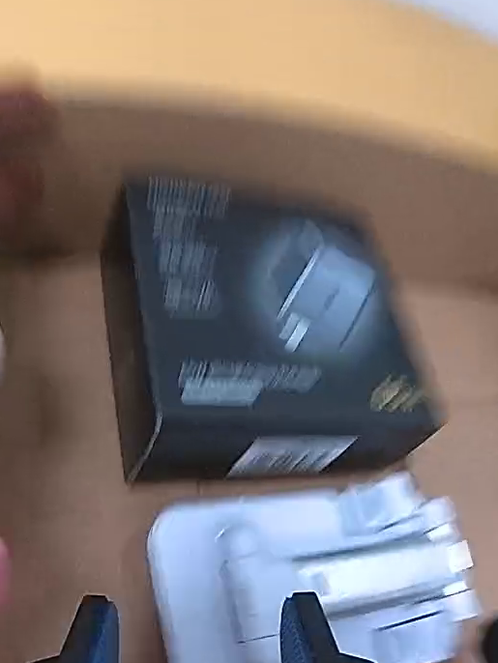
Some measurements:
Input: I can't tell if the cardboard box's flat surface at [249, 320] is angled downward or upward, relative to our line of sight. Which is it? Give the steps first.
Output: Normal (right, down, forward): (0.37, -0.56, -0.74)
Result: Upward.
